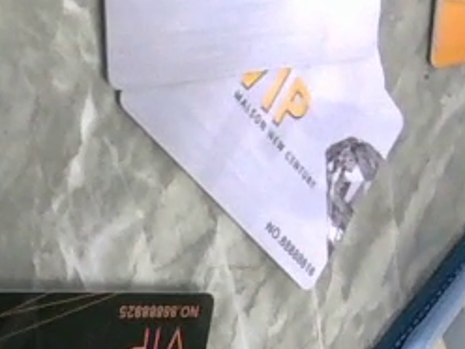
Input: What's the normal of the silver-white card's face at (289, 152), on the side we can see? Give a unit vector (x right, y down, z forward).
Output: (0.72, 0.09, -0.68)
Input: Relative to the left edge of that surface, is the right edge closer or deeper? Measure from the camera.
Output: Deeper.
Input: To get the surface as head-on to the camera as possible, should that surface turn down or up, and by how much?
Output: Turn it up by 7°.
